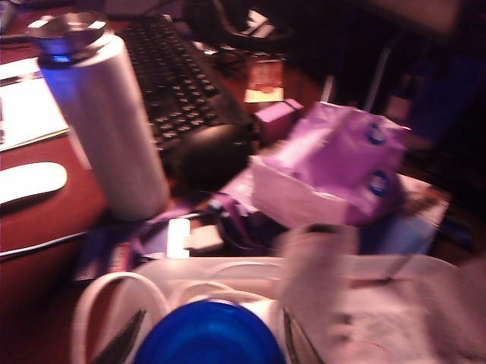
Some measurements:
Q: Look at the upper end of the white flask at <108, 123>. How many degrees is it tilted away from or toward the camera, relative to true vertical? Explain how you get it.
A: Ends: upper <61, 12>; lower <148, 218>
Axis, lower to upper (right, down, forward): x=-0.08, y=-0.71, z=-0.70
Up: x=-0.09, y=-0.69, z=-0.71
Result: 1 degree away
